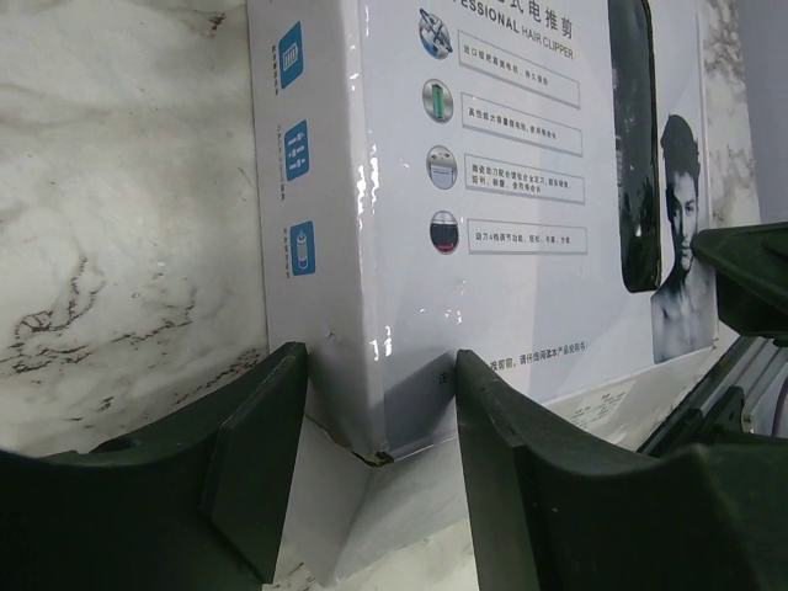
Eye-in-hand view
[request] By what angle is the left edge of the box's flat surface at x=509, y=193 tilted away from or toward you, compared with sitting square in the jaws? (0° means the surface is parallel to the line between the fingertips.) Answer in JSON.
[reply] {"direction": "toward", "degrees": 40}
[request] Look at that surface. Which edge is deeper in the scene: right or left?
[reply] the right edge
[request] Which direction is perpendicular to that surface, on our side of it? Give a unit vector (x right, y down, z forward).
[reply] x=0.63, y=-0.03, z=-0.77
